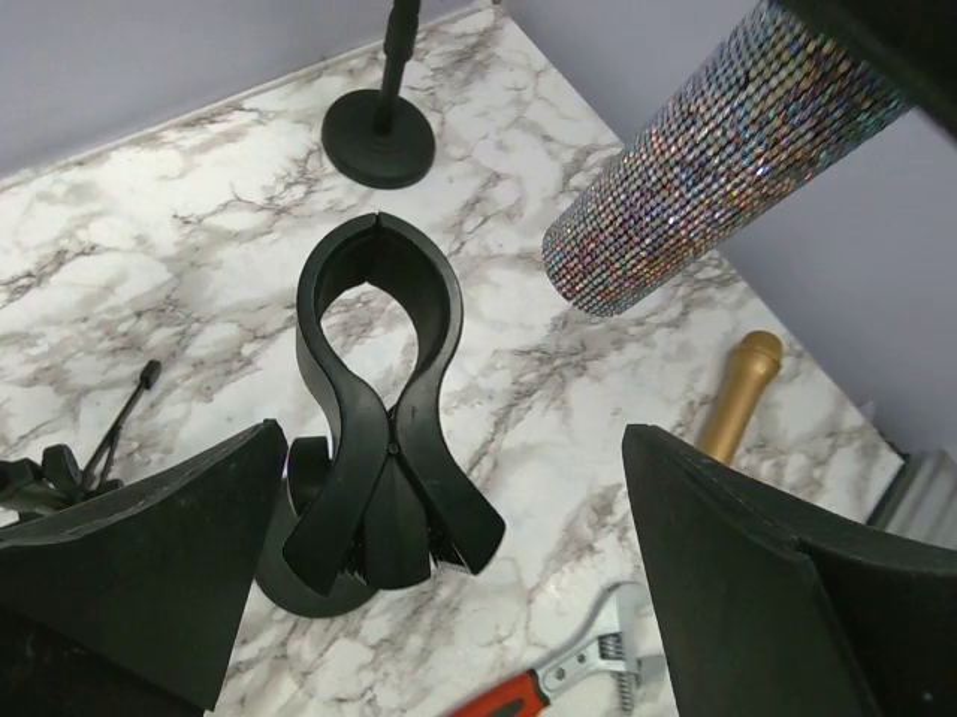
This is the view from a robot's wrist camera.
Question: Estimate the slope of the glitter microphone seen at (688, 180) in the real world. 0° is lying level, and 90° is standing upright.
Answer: 79°

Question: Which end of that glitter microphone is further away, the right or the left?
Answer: left

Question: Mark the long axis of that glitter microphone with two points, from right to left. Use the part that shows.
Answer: (852, 35) and (560, 293)

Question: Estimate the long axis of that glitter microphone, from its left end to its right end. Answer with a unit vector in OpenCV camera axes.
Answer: (0.45, -0.41, -0.80)

